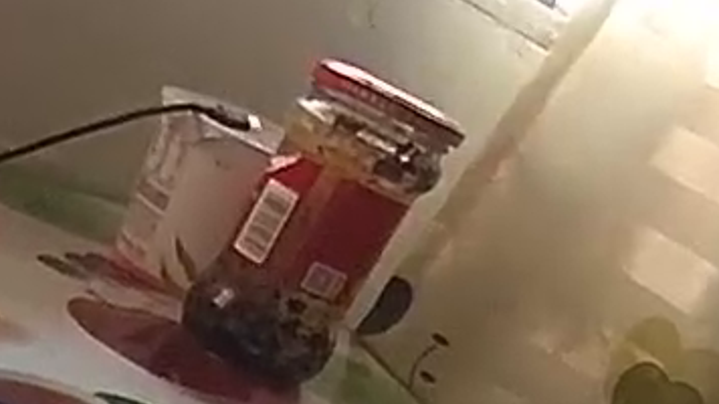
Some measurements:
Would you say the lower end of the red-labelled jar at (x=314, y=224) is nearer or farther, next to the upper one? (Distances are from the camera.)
Farther.
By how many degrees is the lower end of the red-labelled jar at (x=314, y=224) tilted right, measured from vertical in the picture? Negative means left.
-28
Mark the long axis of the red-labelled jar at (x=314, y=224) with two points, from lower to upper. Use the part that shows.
(x=240, y=367) and (x=391, y=84)
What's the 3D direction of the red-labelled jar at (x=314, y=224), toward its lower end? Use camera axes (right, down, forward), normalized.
x=-0.45, y=0.88, z=0.12
